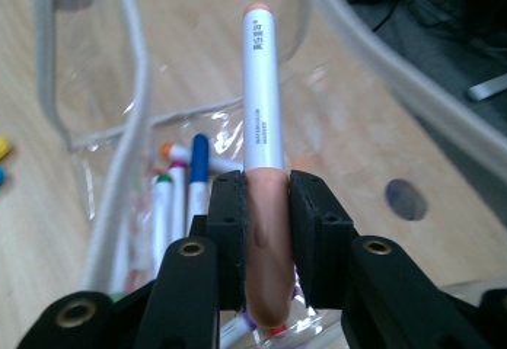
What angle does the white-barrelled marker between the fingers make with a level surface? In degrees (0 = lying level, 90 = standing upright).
0 degrees
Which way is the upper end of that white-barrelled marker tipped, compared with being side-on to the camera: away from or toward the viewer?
Away from the viewer
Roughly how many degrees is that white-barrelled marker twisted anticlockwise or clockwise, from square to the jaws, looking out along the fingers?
Anticlockwise by 2 degrees
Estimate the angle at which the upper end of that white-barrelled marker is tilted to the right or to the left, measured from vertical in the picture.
To the left by 3 degrees
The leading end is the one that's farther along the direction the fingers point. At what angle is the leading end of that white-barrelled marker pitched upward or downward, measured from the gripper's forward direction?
Upward by 48 degrees
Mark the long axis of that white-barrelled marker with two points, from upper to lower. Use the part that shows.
(255,3) and (274,326)
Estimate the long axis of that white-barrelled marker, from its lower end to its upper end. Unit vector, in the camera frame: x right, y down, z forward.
x=-0.04, y=-0.91, z=0.41
